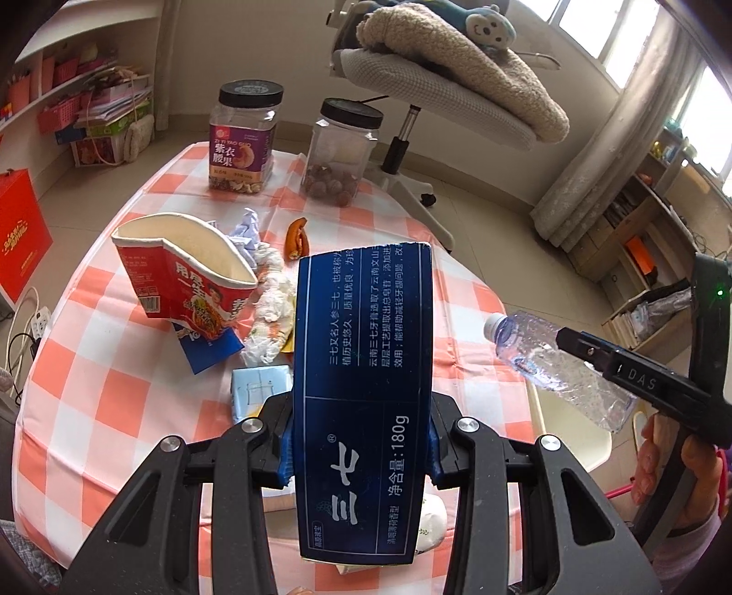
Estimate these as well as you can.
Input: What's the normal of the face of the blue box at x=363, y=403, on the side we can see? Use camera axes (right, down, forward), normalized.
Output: (-0.10, -0.18, -0.98)
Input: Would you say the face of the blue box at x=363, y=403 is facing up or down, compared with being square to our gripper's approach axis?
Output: Up
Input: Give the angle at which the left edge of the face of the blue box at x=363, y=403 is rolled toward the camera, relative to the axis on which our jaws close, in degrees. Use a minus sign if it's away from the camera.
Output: -8
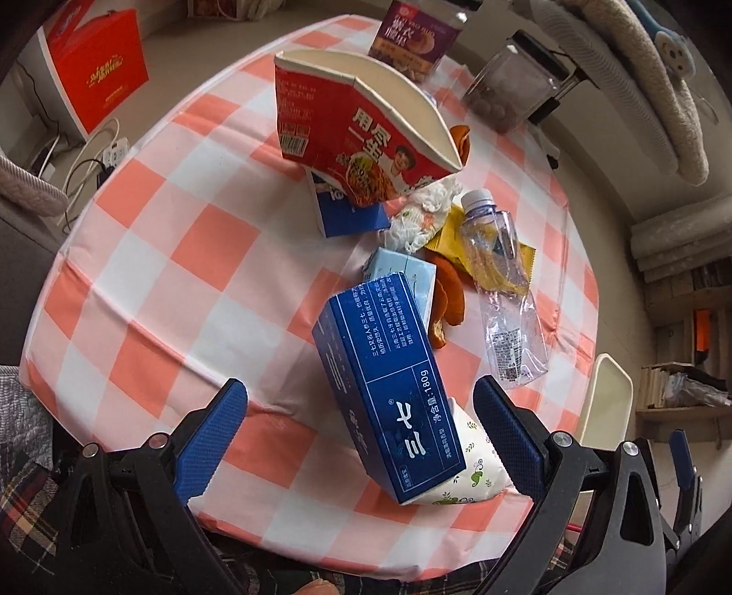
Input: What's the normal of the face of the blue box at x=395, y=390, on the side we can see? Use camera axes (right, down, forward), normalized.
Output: (0.20, -0.27, -0.94)
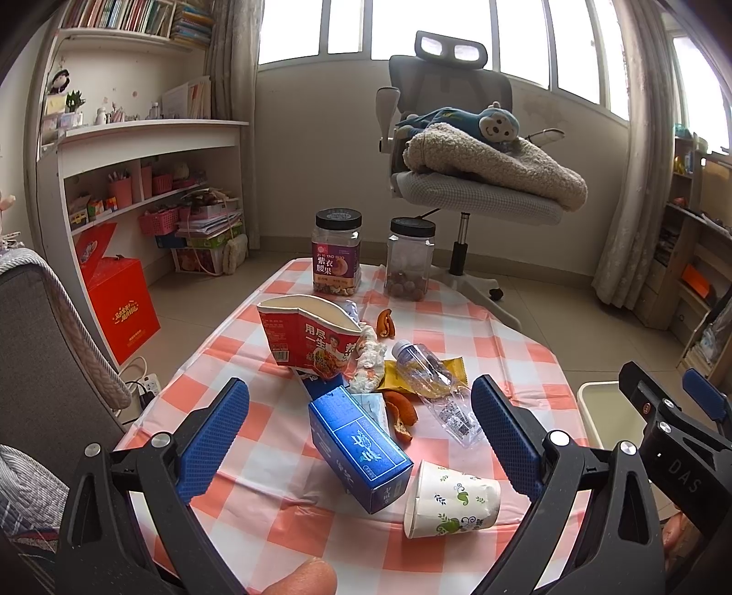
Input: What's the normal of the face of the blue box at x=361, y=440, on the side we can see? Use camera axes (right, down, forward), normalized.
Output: (-0.05, -0.89, -0.45)
